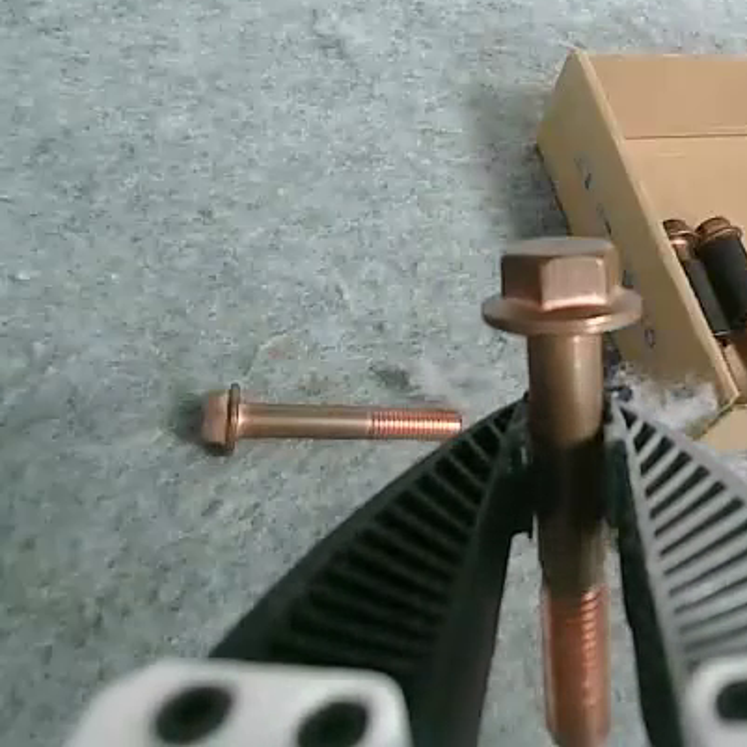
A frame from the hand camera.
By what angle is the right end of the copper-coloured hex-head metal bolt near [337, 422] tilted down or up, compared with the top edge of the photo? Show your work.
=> Ends: right [460, 427]; left [202, 417]
Result: 2 deg down
